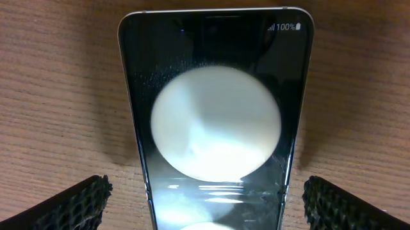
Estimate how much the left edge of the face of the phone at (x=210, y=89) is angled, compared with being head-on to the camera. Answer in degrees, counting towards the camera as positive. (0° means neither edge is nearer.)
-1
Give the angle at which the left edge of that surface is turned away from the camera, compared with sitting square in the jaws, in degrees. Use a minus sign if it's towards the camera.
2
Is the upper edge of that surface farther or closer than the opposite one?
closer
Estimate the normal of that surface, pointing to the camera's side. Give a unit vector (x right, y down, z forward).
[-0.05, 0.38, -0.92]
